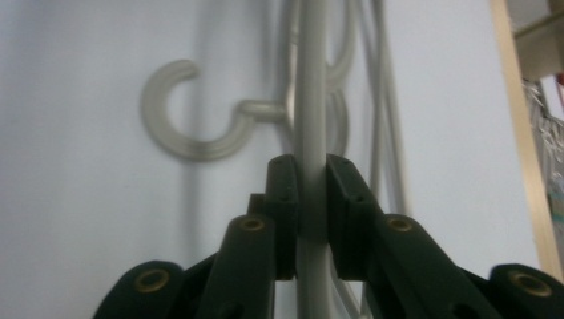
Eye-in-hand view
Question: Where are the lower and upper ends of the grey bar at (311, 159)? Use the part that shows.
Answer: (314, 318) and (308, 0)

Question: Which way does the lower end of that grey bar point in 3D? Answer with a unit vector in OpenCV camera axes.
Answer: [0.01, 0.99, -0.14]

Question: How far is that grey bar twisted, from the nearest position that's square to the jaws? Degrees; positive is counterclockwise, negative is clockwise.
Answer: 1

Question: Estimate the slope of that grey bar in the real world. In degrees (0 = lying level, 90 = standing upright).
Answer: 4°

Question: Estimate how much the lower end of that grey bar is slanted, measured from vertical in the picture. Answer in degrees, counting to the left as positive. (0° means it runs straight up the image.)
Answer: -1

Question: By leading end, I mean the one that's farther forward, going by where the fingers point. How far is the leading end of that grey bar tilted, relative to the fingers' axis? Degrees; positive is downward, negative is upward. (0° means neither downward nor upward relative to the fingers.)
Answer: -64

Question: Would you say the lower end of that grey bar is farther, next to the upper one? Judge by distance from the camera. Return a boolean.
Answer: false

